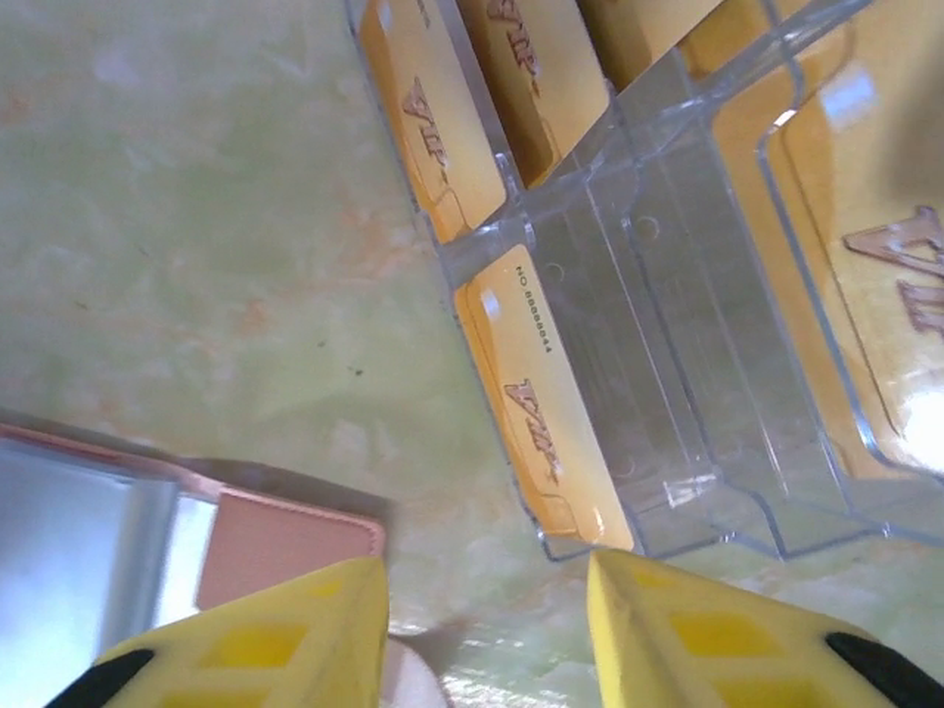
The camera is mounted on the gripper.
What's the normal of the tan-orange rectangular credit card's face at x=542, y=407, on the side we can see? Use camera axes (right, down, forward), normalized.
x=-0.85, y=0.28, z=-0.45
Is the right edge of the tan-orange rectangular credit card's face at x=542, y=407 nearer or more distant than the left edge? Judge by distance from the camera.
nearer
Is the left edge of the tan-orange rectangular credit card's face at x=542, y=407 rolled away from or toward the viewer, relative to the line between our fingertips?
away
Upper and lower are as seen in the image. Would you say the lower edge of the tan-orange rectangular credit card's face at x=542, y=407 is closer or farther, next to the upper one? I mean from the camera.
farther
